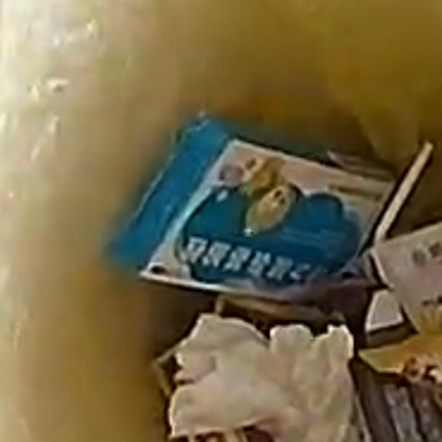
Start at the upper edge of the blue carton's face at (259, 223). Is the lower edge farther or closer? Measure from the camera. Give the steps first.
Normal (right, down, forward): [0.58, 0.56, -0.59]
Result: farther
